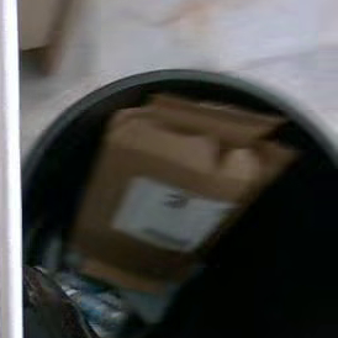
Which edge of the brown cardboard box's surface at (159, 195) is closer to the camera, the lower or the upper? Upper
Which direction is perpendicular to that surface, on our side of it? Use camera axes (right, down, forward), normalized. [-0.20, 0.70, -0.69]
